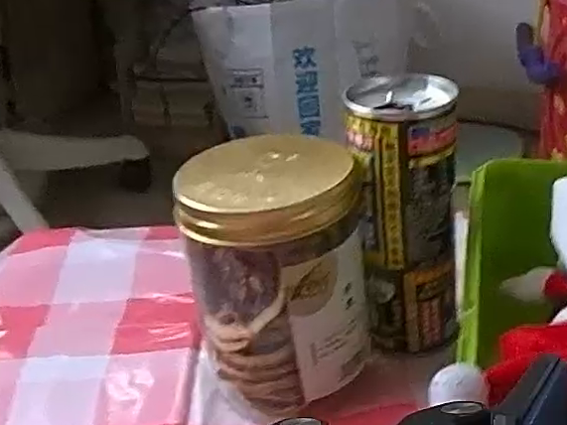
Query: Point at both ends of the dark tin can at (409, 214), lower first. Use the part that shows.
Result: (422, 352) and (402, 75)
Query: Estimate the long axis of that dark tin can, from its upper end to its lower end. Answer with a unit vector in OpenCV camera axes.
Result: x=0.14, y=0.89, z=0.43
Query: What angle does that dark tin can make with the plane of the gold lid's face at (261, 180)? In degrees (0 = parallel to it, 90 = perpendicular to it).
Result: 87°.
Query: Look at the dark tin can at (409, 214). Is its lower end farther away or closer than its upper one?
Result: Farther away.
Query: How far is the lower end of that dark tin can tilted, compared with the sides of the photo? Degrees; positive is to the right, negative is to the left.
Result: 4
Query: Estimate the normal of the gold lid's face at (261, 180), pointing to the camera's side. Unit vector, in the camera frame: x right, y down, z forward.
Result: x=-0.11, y=-0.88, z=-0.47
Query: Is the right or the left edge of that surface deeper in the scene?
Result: Left.
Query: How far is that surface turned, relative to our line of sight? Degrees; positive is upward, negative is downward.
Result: 64
